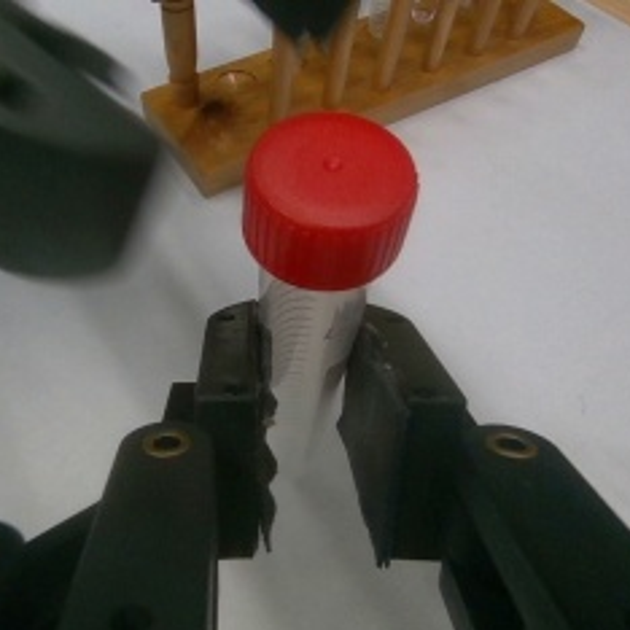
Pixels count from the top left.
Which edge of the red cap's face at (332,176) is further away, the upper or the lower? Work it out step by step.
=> Normal (right, down, forward): [0.09, -0.47, -0.88]
Result: the upper edge
